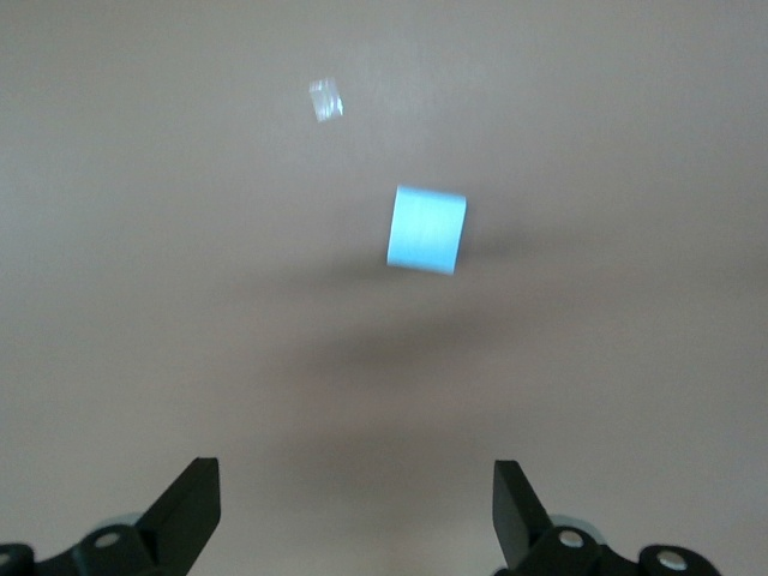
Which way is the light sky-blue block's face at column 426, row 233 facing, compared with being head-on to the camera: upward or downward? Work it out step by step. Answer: Normal (right, down, forward): [-0.07, 0.28, -0.96]
Result: Downward
